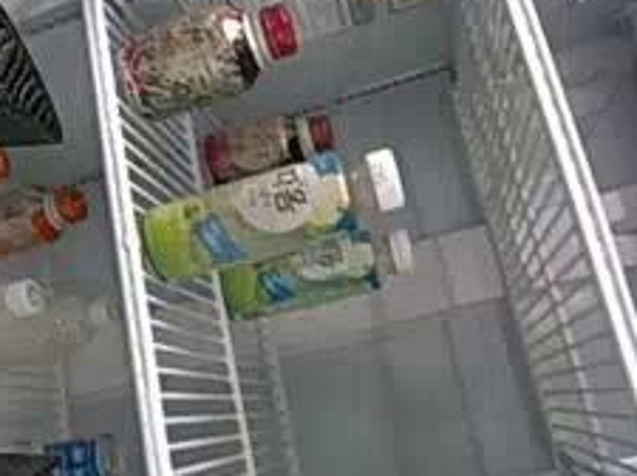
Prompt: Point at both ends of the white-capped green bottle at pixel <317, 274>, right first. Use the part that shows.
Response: <412, 249> and <225, 300>

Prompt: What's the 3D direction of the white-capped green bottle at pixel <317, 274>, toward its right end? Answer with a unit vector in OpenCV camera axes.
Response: x=0.96, y=-0.27, z=-0.10

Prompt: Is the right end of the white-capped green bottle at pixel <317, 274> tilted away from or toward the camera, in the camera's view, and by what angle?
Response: toward by 7 degrees

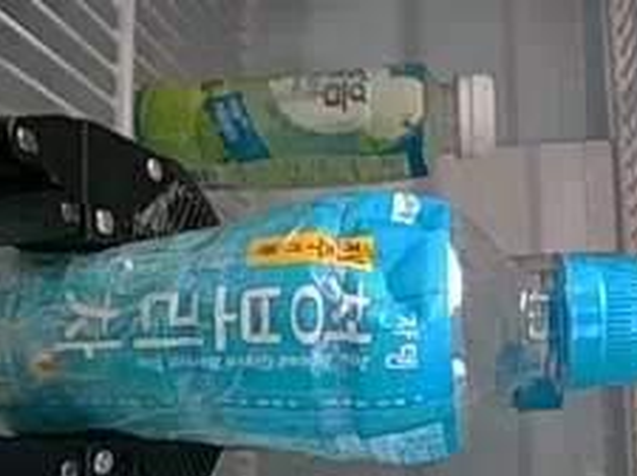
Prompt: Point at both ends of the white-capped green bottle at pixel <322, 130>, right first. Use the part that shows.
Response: <494, 118> and <138, 143>

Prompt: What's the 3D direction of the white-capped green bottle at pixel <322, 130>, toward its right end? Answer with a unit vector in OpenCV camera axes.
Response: x=0.97, y=-0.07, z=-0.23

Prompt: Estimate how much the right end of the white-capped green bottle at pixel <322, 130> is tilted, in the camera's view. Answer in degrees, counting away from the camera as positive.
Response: -13

